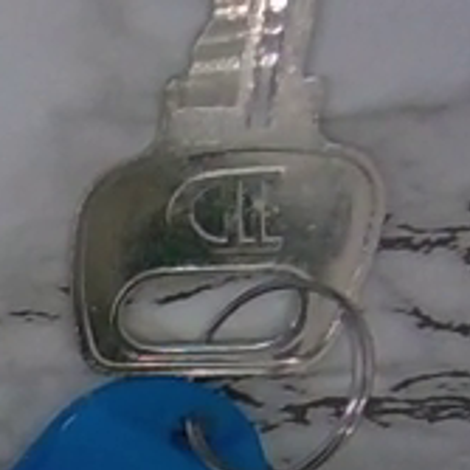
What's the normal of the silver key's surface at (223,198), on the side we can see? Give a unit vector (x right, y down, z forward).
x=0.22, y=0.15, z=-0.96
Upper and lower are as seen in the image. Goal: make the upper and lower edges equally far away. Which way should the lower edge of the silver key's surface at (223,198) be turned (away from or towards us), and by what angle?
turn it towards us by 7 degrees
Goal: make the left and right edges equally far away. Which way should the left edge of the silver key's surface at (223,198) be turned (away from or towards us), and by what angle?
turn it away from us by 12 degrees
